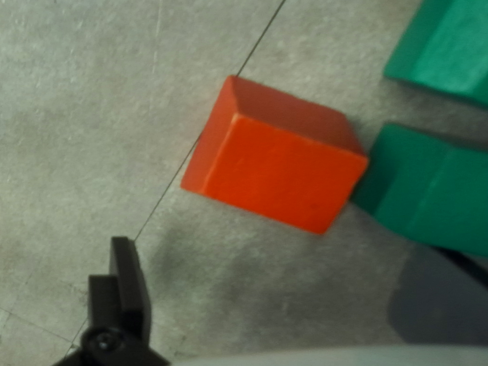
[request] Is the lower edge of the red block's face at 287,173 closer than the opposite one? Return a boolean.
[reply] False
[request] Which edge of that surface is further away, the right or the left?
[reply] The right edge.
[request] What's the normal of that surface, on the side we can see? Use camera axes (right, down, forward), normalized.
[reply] (0.21, 0.31, -0.93)
